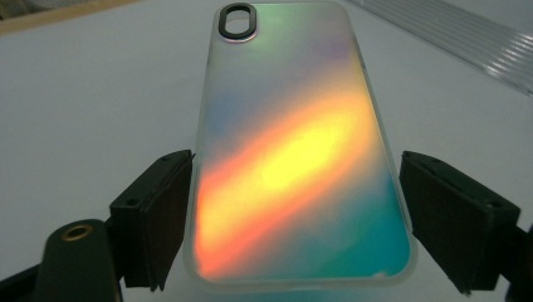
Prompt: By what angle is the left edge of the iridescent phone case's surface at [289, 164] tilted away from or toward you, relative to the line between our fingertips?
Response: Away from me by 1 degree.

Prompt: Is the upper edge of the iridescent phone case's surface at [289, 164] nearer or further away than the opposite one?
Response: Further away.

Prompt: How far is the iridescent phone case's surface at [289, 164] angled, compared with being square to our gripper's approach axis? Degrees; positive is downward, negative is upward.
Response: -42

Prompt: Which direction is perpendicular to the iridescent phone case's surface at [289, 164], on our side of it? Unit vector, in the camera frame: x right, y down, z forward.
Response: [-0.03, -0.42, -0.91]

